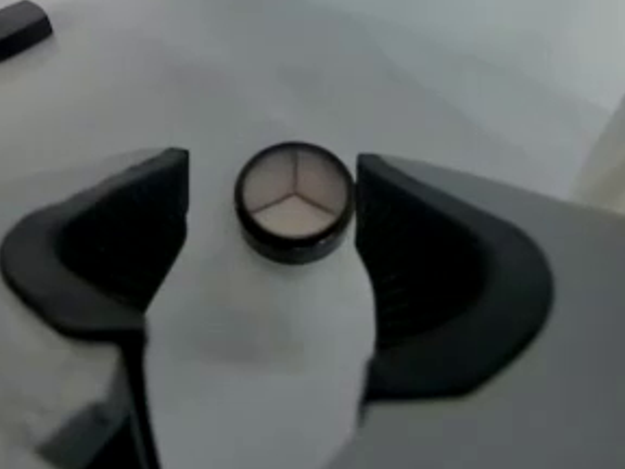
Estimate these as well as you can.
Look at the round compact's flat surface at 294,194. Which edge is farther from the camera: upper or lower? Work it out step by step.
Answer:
Normal (right, down, forward): (0.03, -0.37, -0.93)
Result: the upper edge
